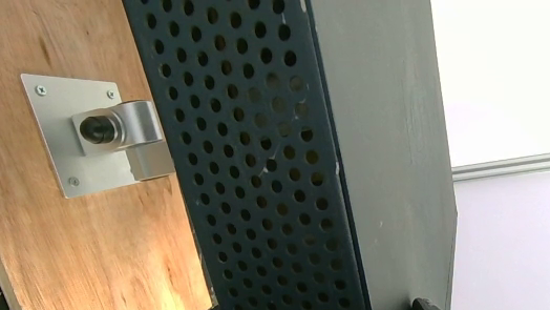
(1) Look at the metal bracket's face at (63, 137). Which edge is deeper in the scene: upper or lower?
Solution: the upper edge
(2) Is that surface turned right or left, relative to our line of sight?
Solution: right
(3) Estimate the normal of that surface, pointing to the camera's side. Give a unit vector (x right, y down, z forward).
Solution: (0.90, -0.19, -0.40)
